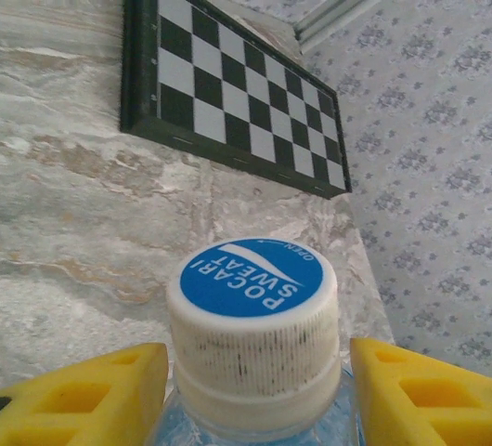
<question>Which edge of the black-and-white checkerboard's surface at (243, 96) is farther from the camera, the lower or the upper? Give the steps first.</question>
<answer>Normal (right, down, forward): [0.69, -0.24, -0.68]
Result: upper</answer>
